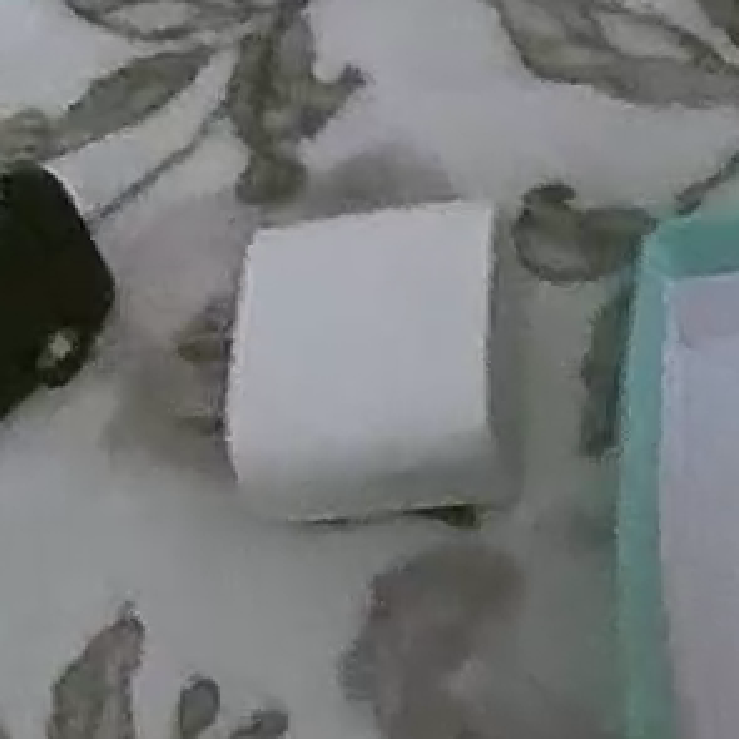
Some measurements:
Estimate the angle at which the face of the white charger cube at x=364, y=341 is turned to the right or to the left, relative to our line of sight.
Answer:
18 degrees left
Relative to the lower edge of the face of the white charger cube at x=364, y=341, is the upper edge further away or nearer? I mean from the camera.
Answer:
further away
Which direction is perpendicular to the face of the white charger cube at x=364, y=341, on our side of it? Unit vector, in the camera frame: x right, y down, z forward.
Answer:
x=-0.28, y=-0.45, z=-0.85
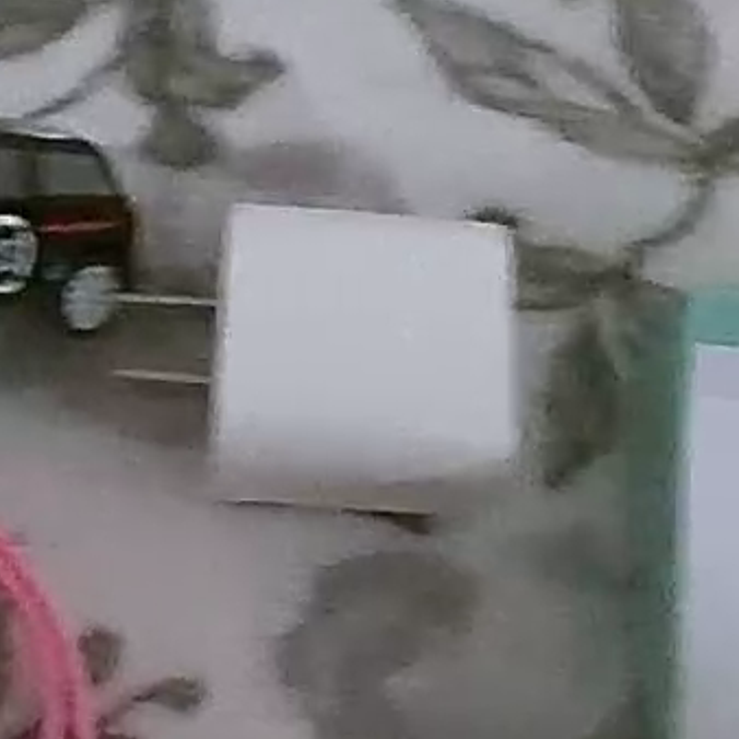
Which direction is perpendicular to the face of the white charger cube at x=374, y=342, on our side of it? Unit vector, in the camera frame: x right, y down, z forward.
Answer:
x=0.14, y=-0.41, z=-0.90
